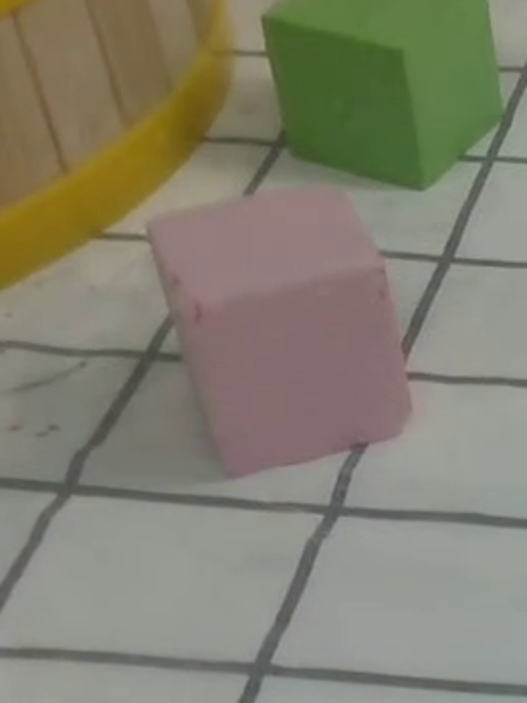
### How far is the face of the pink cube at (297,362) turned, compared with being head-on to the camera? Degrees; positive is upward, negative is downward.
-33

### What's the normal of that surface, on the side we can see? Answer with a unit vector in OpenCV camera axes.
[0.19, 0.53, -0.83]

